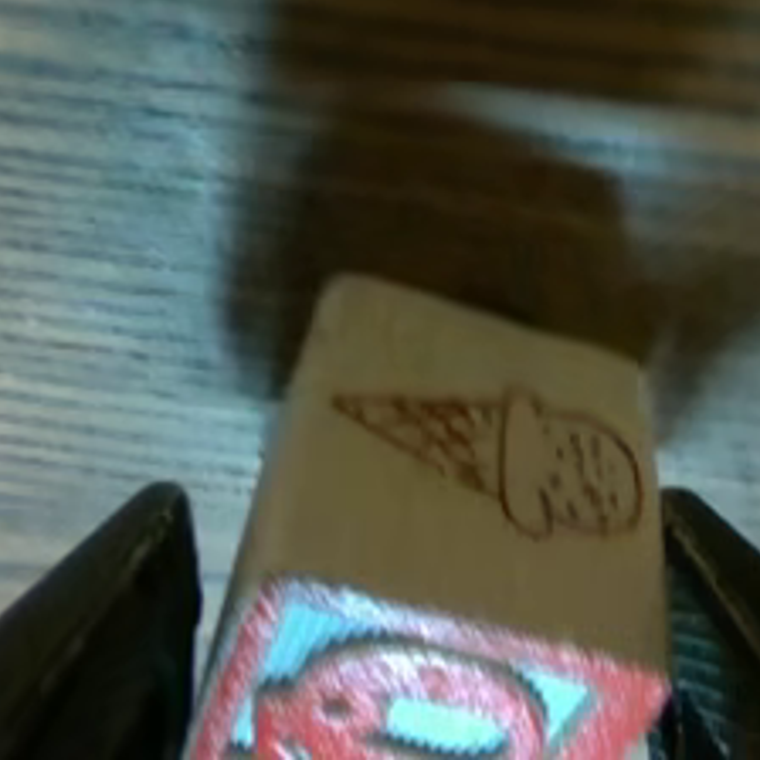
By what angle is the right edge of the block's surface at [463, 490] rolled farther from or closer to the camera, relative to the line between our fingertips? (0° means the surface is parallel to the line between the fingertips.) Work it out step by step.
Normal (right, down, forward): x=0.26, y=-0.65, z=-0.72
Line between the fingertips: x=1.00, y=0.01, z=-0.03
Result: farther by 16°
